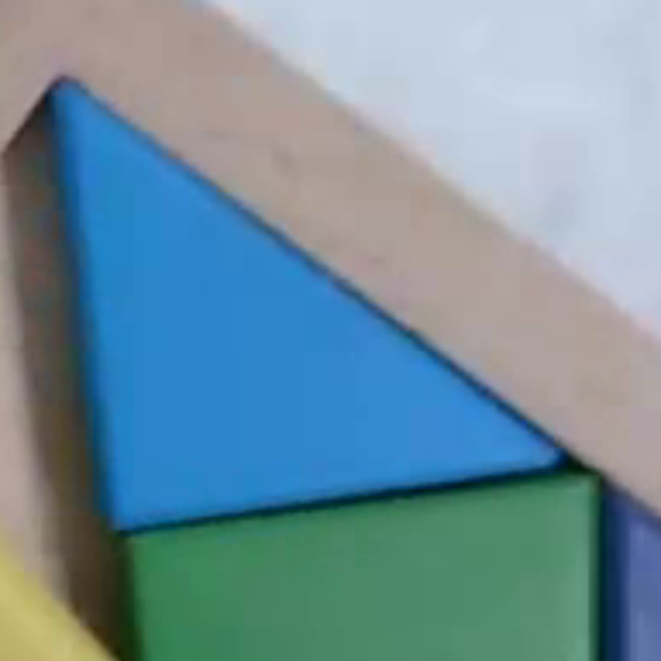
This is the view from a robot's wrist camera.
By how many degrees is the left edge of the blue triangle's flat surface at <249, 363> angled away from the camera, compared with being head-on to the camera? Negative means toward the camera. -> -12
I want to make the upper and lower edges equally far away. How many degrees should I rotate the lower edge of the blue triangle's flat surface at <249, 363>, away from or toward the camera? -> Turn it toward the camera by 5 degrees.
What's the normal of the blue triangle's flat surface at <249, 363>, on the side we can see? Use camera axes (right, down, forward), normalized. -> [0.25, 0.07, -0.97]
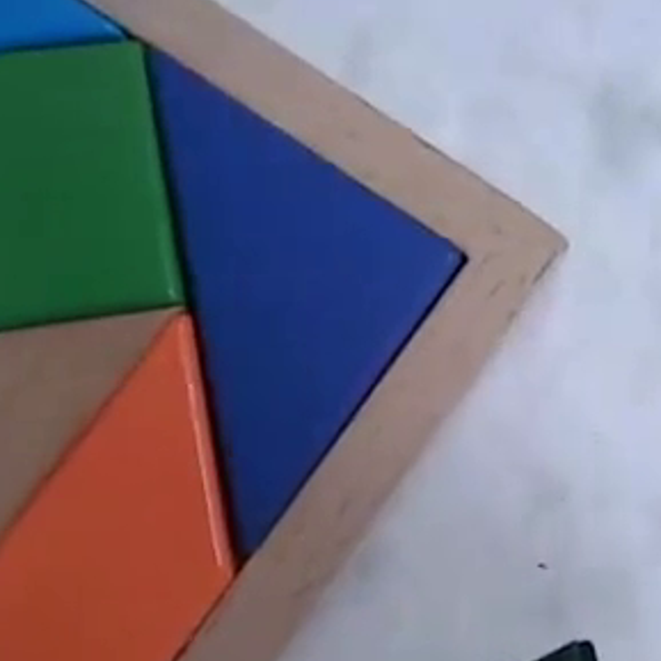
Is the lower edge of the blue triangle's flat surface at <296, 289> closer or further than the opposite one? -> Closer.
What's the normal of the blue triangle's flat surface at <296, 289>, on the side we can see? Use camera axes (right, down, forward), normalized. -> [-0.15, -0.20, -0.97]
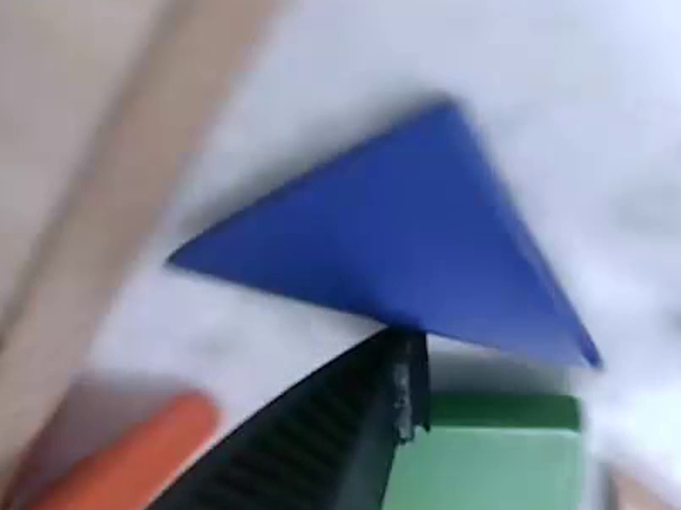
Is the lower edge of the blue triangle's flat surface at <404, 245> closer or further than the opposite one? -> Further.
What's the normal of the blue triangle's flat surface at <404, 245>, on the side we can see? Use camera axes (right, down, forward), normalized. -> [-0.15, 0.44, -0.89]
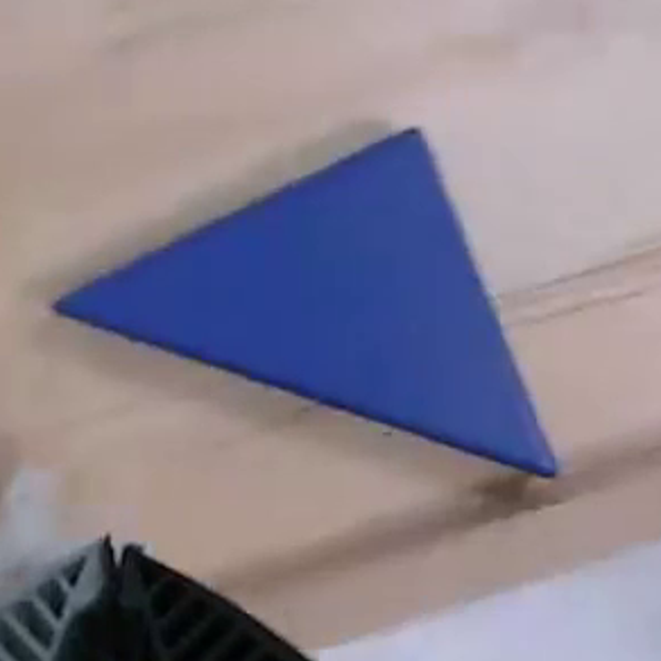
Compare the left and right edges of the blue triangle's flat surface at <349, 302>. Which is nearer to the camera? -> The left edge.
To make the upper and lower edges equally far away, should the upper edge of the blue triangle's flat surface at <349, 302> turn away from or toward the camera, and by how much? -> Turn it away from the camera by 5 degrees.
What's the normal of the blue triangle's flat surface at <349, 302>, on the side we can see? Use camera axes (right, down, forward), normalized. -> [0.14, 0.11, -0.98]
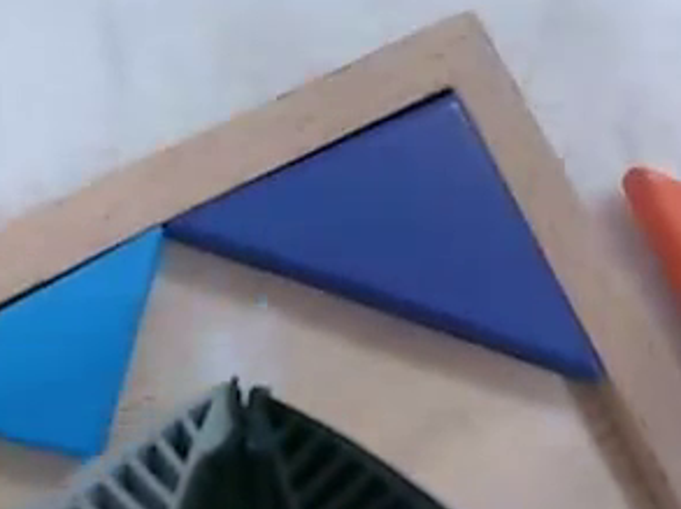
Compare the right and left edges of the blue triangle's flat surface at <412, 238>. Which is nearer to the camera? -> The left edge.
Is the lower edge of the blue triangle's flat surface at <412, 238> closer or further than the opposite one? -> Closer.
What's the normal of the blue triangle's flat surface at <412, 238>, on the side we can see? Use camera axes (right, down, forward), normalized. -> [0.13, -0.19, -0.97]
